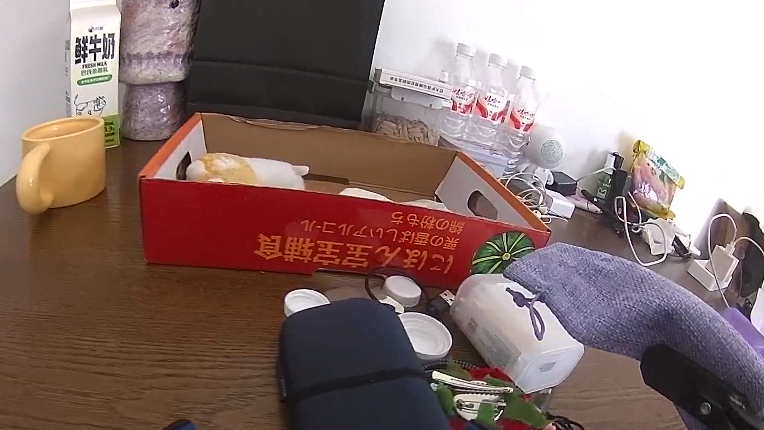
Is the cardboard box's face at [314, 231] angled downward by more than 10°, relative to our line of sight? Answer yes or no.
Yes

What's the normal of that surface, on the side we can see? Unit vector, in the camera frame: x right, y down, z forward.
[0.19, 0.47, -0.86]

